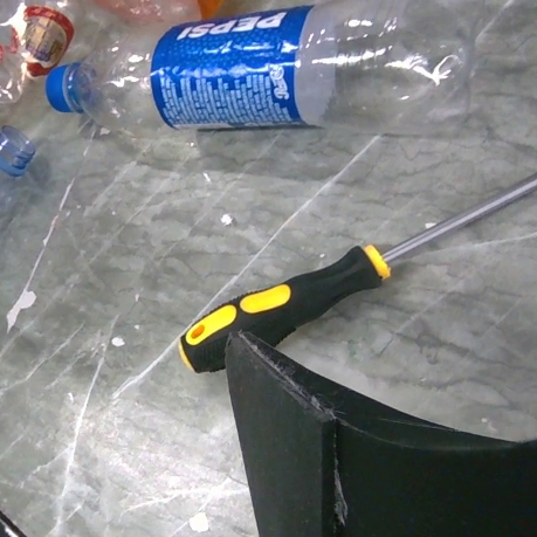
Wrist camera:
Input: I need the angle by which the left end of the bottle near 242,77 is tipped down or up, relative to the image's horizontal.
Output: 3° down
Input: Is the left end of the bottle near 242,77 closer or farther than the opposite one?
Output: Farther
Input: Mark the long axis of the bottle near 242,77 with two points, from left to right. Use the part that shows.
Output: 45,89 and 476,64
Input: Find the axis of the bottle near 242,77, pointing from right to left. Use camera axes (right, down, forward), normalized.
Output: (-0.92, -0.18, 0.36)
